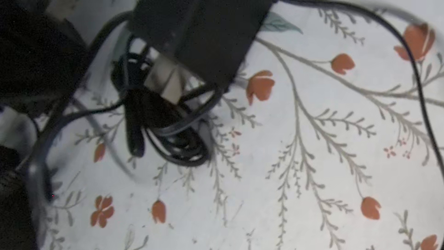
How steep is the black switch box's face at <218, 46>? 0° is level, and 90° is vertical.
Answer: 79 degrees.
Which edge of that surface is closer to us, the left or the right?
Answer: The left edge.
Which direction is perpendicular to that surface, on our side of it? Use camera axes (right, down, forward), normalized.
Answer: x=0.37, y=0.22, z=-0.90
